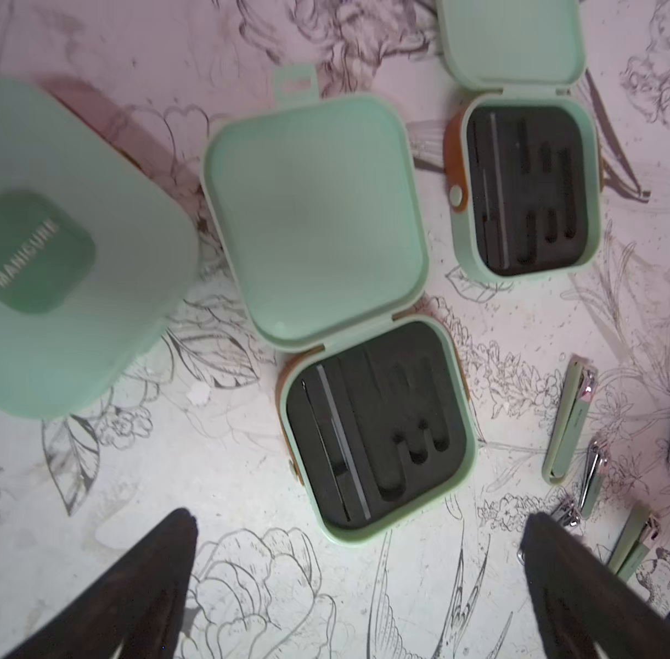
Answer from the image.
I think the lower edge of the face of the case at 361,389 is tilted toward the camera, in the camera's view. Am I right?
no
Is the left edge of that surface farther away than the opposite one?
no
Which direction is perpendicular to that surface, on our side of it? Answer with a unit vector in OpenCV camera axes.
(0.27, 0.09, -0.96)
